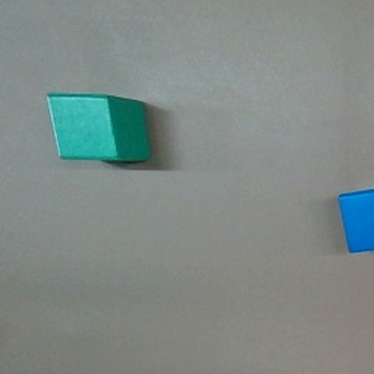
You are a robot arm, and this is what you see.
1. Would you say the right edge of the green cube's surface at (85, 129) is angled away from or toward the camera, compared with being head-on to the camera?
toward
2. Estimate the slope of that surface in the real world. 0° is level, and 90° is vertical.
3°
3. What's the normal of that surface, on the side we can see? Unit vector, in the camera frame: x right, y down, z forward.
[-0.39, 0.07, -0.92]
